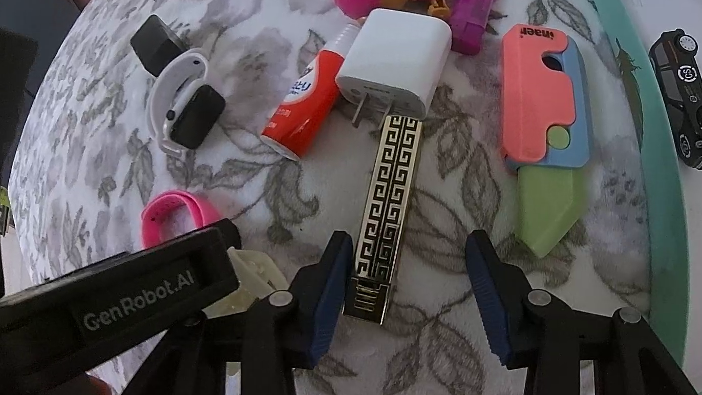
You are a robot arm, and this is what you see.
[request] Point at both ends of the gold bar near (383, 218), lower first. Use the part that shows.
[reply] (362, 320) and (405, 116)
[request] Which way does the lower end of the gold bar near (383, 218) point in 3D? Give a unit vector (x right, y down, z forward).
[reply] [-0.23, 0.96, -0.13]
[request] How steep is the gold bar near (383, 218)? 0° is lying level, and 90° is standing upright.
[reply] 1 deg.
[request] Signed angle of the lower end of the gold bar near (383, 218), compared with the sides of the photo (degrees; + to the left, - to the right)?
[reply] 12
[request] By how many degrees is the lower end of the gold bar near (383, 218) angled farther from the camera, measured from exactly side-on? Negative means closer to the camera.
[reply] -5
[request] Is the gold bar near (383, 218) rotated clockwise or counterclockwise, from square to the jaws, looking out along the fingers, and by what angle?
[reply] 13 deg clockwise.
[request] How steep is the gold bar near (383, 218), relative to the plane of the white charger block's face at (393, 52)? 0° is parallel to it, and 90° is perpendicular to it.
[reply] 1 deg.
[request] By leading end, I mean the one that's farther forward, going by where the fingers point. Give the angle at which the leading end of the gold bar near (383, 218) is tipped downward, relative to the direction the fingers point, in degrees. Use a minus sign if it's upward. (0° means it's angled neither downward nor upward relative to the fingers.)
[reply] -58
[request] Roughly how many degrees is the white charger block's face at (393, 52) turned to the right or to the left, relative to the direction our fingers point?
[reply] 7 deg to the left.
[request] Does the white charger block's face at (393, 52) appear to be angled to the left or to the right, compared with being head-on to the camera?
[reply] To the left.
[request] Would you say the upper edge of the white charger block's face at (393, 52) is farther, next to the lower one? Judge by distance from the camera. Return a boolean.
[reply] True
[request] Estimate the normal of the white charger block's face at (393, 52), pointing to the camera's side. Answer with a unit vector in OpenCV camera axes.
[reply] [-0.26, -0.20, -0.94]
